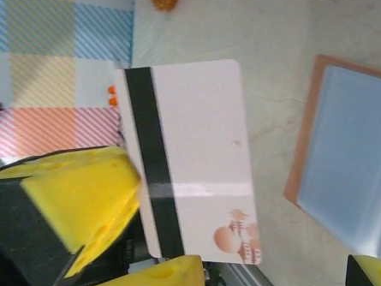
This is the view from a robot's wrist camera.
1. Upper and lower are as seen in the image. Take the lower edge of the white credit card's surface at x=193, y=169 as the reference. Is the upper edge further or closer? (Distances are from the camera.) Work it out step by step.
Normal (right, down, forward): (-0.42, 0.26, -0.87)
Result: closer
